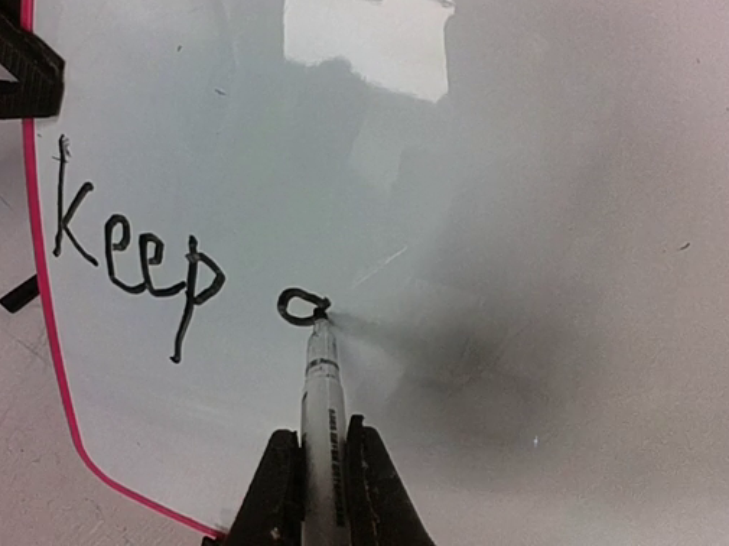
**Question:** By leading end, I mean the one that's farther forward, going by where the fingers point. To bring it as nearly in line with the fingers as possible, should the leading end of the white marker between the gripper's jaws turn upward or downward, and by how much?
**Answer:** Turn it upward by 11°.

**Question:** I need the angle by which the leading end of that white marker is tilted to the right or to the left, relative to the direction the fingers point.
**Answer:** 0°.

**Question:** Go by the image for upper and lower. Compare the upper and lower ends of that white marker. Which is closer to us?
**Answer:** The lower end.

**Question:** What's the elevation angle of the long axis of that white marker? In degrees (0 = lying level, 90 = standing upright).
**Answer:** 31°.

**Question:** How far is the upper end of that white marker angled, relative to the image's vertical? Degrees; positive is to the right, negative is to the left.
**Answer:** 0

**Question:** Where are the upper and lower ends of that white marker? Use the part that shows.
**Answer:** column 324, row 318 and column 325, row 545

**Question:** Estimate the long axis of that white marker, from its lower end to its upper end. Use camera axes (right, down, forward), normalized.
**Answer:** x=-0.08, y=-0.40, z=0.91

